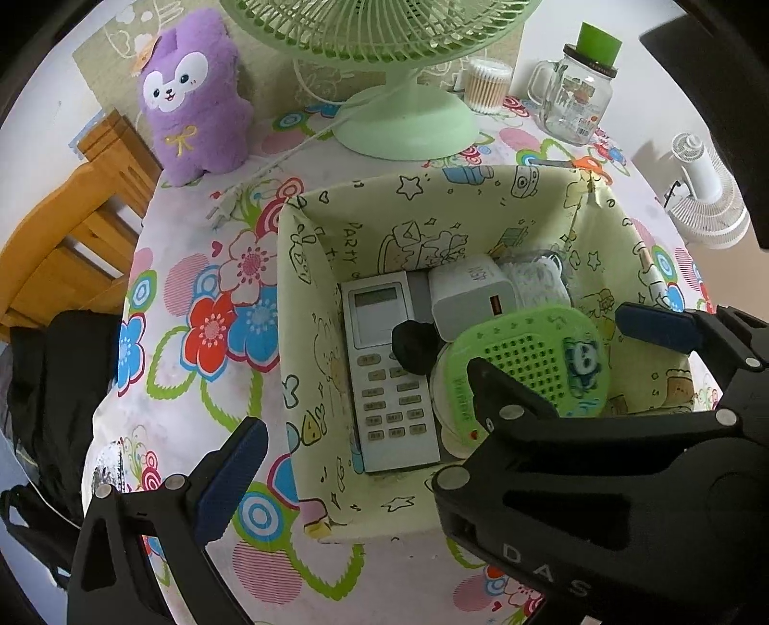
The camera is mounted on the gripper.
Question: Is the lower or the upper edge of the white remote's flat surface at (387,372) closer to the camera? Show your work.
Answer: Normal (right, down, forward): (-0.09, -0.38, -0.92)
Result: Lower

